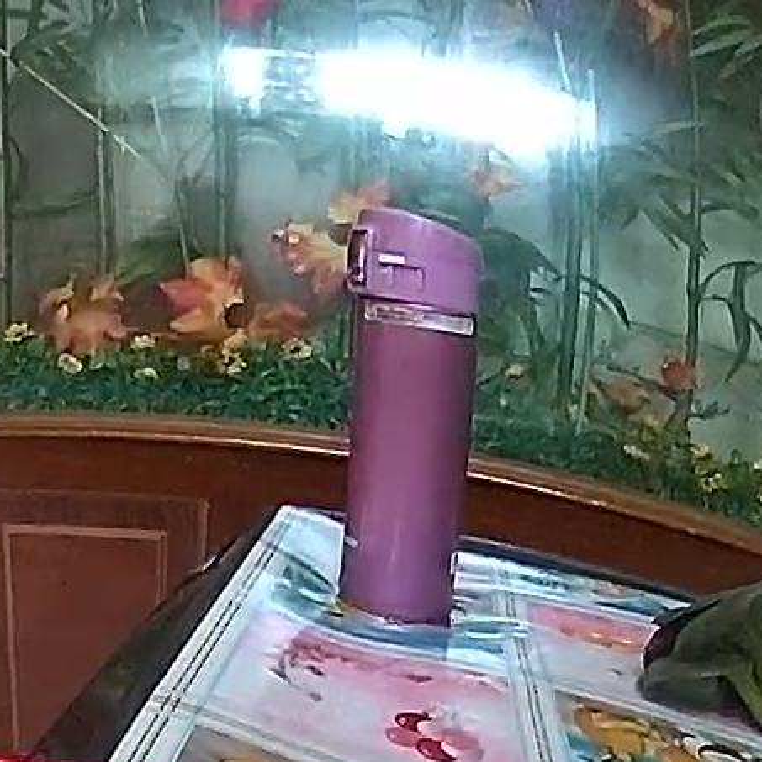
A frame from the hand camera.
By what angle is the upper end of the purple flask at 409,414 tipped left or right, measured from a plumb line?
left by 5 deg

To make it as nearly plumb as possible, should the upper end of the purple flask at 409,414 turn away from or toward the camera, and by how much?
turn it away from the camera by 2 deg

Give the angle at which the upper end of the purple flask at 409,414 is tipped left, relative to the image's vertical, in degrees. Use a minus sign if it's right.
-2

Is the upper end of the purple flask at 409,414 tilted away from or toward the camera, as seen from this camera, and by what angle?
toward the camera by 6 deg

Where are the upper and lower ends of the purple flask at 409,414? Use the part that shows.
411,210 and 397,621

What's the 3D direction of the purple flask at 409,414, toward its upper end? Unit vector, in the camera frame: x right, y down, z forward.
[0.07, -1.00, -0.07]

